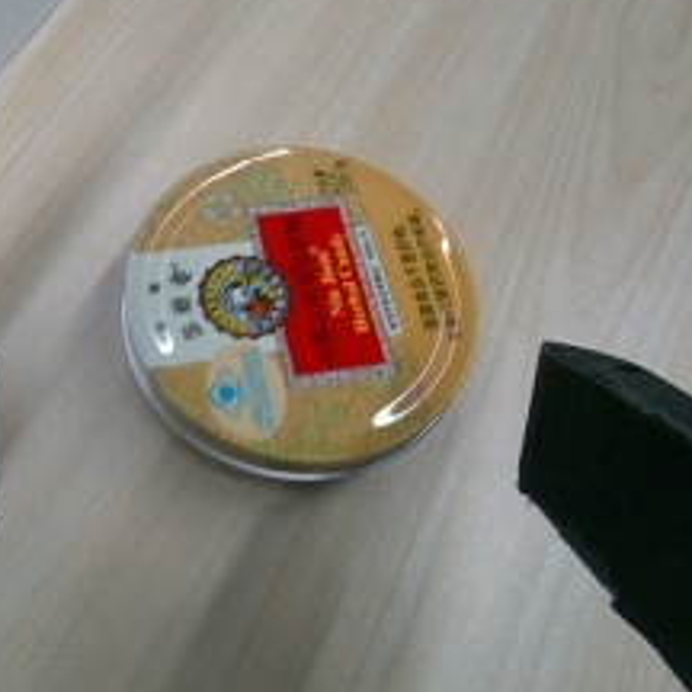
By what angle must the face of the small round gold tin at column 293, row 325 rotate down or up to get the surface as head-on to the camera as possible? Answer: Turn it 25° down
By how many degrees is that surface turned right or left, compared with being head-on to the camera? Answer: 11° right
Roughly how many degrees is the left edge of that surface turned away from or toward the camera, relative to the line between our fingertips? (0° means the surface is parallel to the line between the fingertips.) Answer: 3° toward
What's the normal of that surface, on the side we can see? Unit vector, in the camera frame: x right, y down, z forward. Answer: [0.24, -0.39, -0.89]
